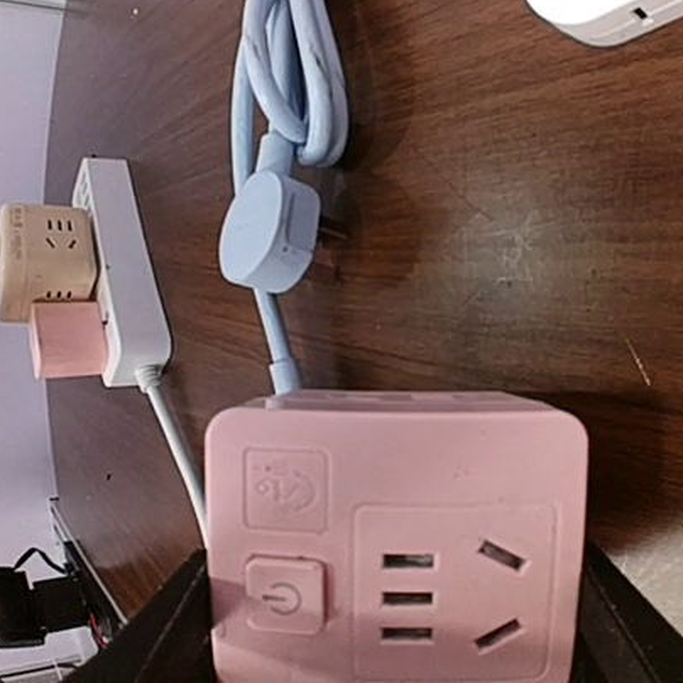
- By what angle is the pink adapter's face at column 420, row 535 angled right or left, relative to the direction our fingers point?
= left by 3 degrees
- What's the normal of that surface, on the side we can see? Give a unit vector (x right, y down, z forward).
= [-0.12, -0.06, -0.99]
